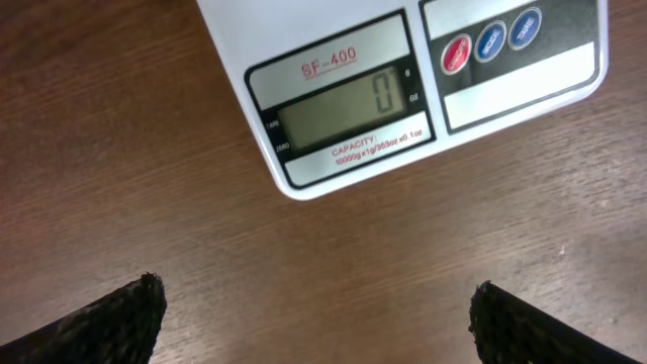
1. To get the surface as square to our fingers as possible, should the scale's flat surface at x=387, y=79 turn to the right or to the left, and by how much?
turn it to the left by 4°
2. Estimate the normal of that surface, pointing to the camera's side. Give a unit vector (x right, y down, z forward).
(0.06, 0.34, -0.94)
